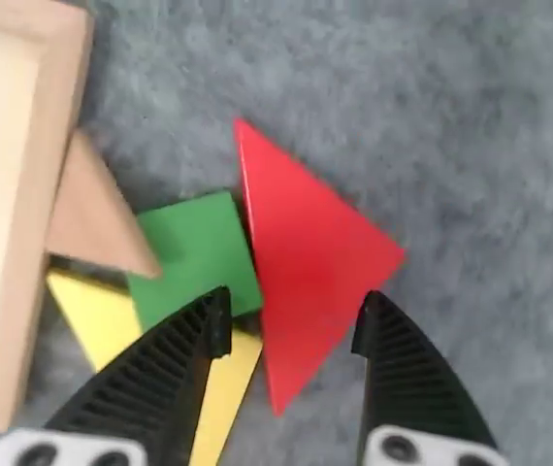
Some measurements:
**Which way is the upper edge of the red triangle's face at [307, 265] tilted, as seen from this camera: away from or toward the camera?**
toward

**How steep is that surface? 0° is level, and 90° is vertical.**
3 degrees

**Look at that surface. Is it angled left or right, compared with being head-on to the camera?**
right

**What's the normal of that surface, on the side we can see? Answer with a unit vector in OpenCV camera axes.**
(0.15, 0.16, -0.98)

